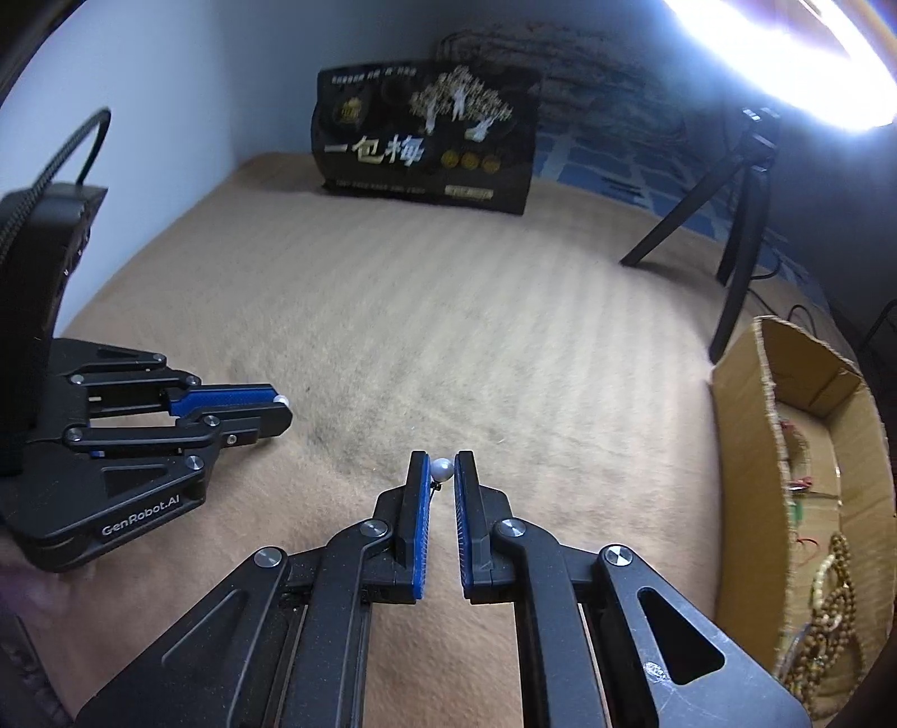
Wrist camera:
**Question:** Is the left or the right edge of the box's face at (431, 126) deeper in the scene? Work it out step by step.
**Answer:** Normal (right, down, forward): x=-0.24, y=0.57, z=-0.78
Result: the left edge

